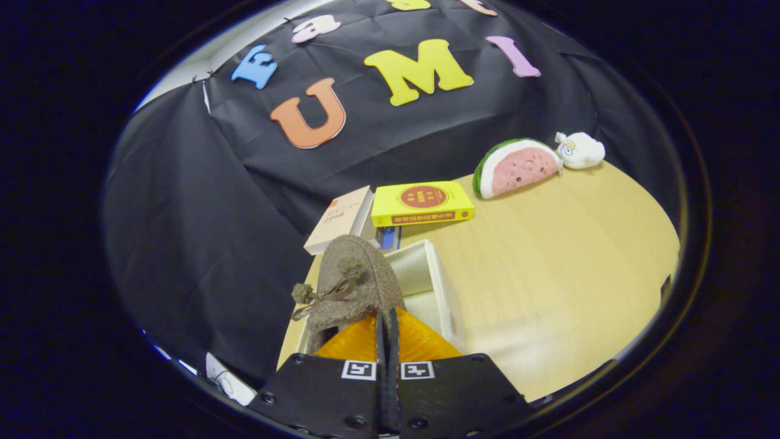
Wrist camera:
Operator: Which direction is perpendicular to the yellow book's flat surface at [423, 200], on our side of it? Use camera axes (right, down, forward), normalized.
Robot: [-0.15, -0.74, -0.65]
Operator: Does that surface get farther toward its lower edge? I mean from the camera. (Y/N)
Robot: N
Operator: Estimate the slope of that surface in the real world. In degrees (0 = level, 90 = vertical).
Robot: 18°
